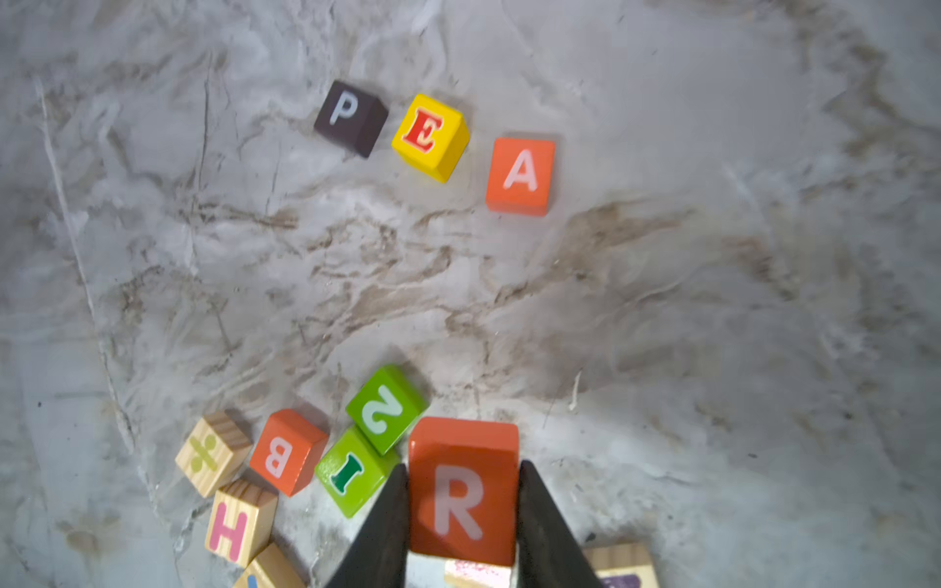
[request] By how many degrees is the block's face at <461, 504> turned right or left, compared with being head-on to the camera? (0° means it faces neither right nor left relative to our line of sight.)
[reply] left by 7 degrees
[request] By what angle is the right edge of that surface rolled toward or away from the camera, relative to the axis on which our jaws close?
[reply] toward by 5 degrees
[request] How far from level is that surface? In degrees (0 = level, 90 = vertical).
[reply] 8 degrees
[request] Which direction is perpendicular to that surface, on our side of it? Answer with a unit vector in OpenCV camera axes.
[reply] (-0.08, -0.01, -1.00)
